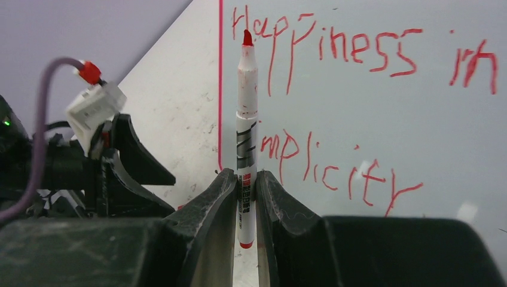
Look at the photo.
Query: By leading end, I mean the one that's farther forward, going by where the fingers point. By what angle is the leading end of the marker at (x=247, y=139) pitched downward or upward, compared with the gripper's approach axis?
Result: Up by 66°
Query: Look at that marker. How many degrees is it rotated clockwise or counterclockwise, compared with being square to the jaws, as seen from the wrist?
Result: CW by 1°
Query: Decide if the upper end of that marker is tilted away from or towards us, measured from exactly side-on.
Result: Towards
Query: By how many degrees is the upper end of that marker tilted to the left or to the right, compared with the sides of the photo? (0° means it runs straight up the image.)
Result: Right by 1°
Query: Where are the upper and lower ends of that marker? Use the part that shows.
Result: (x=249, y=30) and (x=245, y=248)
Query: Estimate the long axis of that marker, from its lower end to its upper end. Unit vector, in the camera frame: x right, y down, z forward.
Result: x=0.03, y=-0.90, z=-0.44
